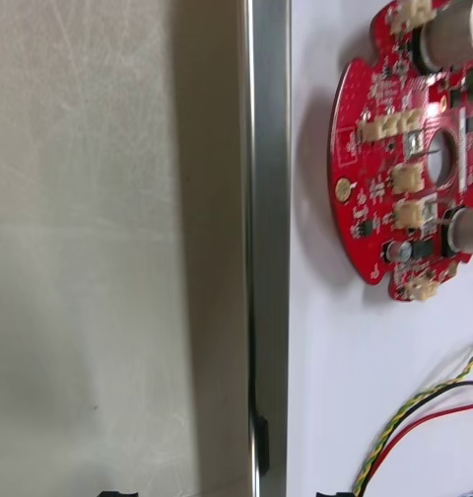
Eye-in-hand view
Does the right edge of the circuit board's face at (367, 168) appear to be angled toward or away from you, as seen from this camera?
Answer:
away
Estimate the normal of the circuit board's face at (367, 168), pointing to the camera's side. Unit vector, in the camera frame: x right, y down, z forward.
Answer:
[0.52, 0.09, -0.85]
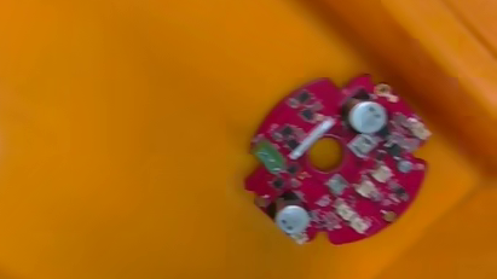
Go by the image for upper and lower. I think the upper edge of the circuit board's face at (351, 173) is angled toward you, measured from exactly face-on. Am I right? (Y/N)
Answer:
Y
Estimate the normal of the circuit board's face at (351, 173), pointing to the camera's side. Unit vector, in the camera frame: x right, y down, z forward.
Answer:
[0.05, 0.27, -0.96]
